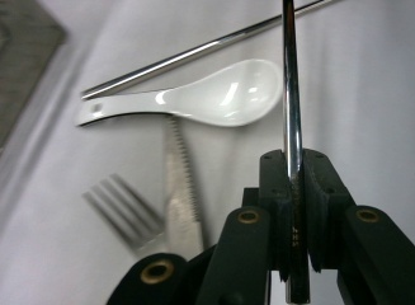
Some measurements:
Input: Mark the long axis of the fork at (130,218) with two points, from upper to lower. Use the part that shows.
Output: (98,183) and (161,252)
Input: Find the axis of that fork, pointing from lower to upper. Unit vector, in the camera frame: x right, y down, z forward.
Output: (-0.68, -0.59, 0.43)
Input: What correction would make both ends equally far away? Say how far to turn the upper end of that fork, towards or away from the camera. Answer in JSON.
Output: {"turn": "towards", "degrees": 27}
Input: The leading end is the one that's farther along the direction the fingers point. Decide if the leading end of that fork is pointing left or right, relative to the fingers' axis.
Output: left
